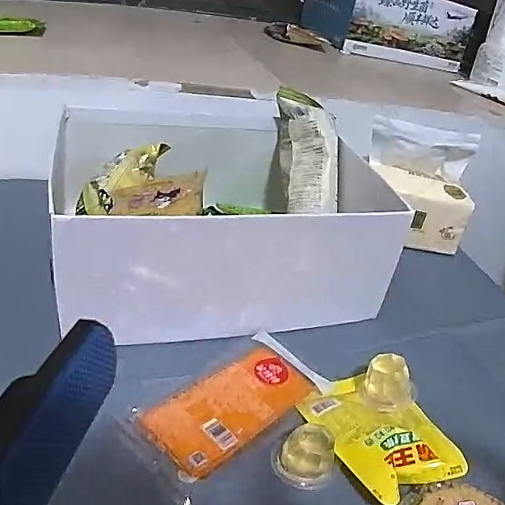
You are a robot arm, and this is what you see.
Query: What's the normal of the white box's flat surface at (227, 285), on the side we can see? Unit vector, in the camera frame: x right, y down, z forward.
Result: x=0.30, y=0.60, z=-0.74
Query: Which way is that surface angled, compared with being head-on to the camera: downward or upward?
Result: down
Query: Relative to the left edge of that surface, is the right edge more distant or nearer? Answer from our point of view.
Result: more distant
